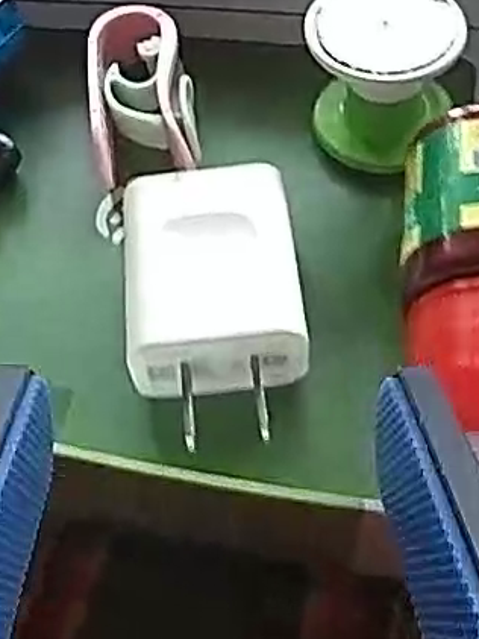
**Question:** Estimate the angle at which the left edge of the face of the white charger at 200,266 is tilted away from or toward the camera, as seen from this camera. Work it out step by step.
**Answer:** Normal (right, down, forward): (-0.06, -0.52, -0.85)
Result: 7 degrees away.

